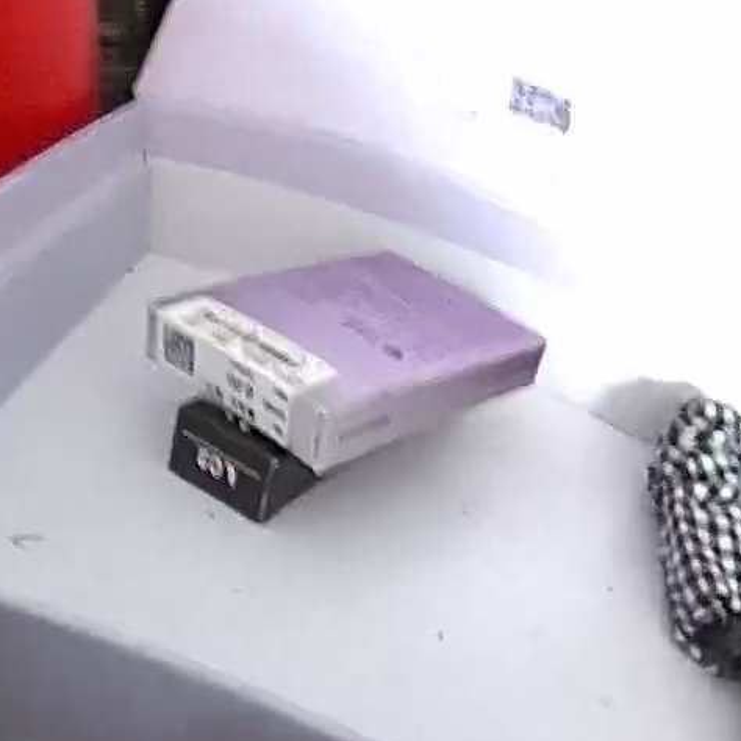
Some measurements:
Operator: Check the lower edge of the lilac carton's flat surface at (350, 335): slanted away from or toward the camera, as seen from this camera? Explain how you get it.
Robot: Normal (right, down, forward): x=0.25, y=-0.84, z=-0.47
Result: toward the camera
